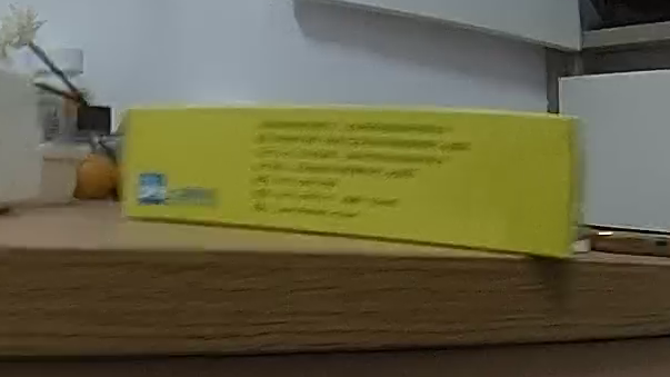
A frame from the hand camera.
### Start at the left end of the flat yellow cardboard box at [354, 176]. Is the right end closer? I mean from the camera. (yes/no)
Yes.

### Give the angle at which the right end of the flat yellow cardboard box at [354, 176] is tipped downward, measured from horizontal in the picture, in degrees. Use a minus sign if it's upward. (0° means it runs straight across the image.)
4

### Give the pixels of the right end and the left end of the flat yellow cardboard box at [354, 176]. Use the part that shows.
[584, 197] and [118, 163]

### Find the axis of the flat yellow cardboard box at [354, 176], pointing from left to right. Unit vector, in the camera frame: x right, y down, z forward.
x=0.94, y=0.06, z=-0.34

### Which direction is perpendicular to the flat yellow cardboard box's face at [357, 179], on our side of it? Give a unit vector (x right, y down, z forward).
x=-0.34, y=-0.04, z=-0.94

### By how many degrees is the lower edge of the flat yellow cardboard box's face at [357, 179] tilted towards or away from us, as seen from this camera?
Towards by 3 degrees.

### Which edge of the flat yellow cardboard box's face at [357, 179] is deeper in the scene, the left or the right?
Left.

